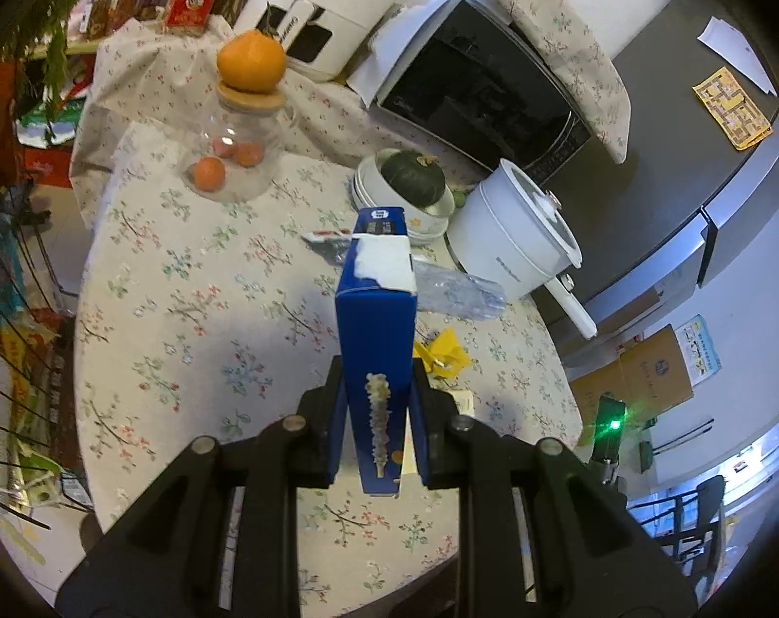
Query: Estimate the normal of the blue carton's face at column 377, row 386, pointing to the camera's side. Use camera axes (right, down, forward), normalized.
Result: [0.02, 0.53, -0.85]
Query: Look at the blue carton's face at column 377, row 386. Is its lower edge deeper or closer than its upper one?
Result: deeper
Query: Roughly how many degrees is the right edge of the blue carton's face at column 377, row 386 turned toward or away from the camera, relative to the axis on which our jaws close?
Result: 1 deg toward
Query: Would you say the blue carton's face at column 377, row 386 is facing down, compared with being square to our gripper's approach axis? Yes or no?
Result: yes
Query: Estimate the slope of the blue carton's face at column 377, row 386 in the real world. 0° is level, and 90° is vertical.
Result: 70 deg
